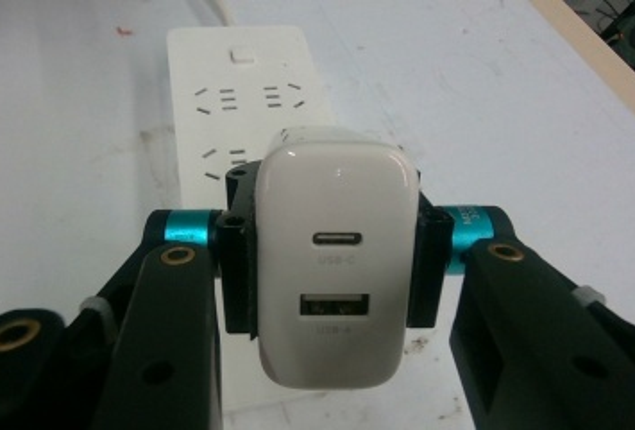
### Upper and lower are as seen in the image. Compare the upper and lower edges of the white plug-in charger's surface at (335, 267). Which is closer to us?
Upper

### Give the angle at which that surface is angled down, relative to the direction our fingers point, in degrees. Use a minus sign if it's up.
-5

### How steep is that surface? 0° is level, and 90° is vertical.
41°

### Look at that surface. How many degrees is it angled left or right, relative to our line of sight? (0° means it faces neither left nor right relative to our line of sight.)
7° right

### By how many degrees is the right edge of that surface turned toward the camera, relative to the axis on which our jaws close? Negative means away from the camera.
1

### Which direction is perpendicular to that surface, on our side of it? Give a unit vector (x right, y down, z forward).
[0.07, 0.22, -0.97]

